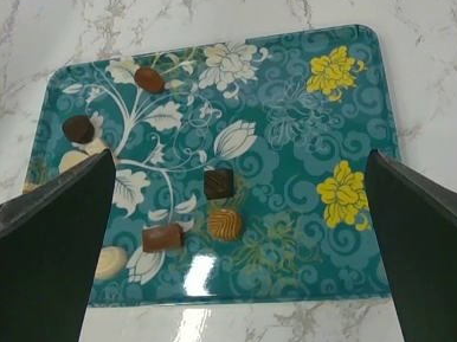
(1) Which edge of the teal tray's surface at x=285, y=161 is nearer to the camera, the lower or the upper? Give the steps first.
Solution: Normal (right, down, forward): (-0.25, -0.34, -0.91)
Result: lower
